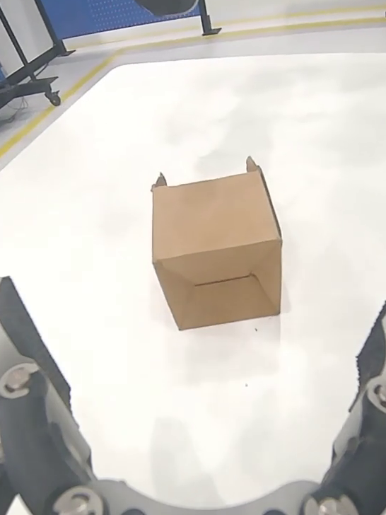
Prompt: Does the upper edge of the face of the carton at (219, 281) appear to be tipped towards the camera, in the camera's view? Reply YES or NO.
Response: YES

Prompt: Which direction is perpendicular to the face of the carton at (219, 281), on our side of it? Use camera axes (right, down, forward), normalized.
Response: x=0.06, y=0.70, z=-0.71

